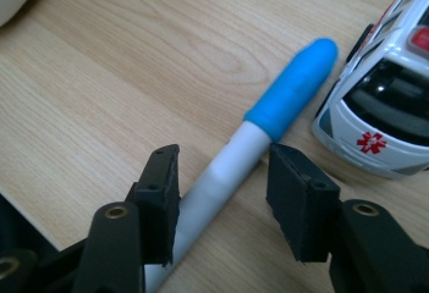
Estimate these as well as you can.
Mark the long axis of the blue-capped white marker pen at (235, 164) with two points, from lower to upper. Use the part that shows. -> (143, 288) and (327, 38)
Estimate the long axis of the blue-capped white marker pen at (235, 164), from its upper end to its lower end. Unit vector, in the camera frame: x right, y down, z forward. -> (-0.59, 0.80, -0.07)
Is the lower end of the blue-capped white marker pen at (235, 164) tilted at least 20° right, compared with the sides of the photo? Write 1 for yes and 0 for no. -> 0
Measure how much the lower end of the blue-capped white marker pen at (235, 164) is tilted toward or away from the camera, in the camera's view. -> 4° toward
